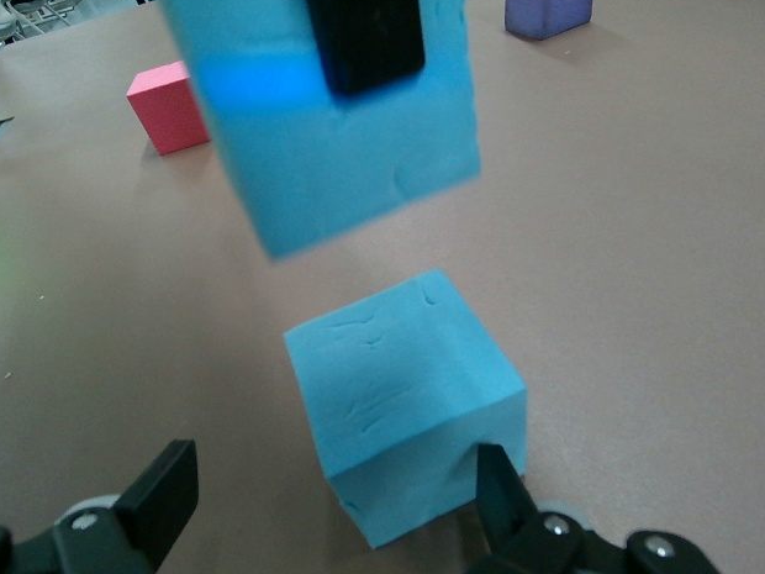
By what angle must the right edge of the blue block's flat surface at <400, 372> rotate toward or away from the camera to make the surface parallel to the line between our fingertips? turn it away from the camera by 12°
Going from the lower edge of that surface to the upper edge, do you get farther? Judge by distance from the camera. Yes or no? yes
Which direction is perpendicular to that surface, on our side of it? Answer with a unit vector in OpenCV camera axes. (-0.20, -0.70, -0.69)
